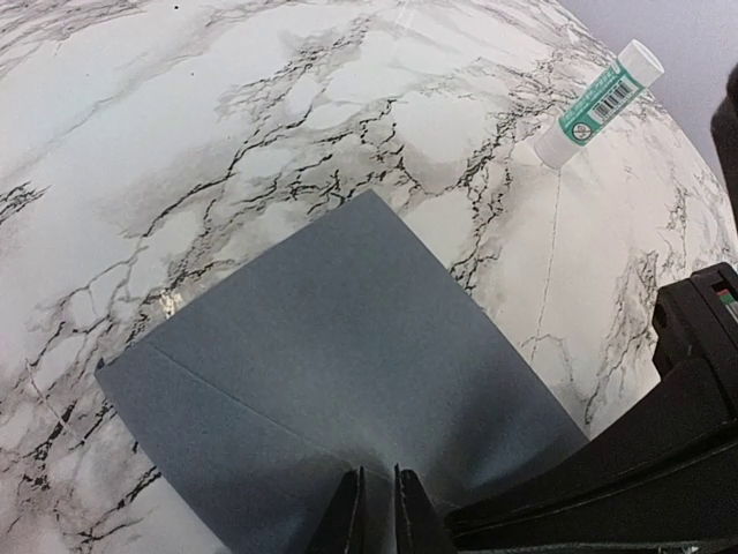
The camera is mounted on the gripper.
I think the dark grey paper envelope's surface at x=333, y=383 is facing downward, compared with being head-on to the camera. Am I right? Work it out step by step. Normal (right, down, forward): (0.30, -0.40, -0.87)
Result: no
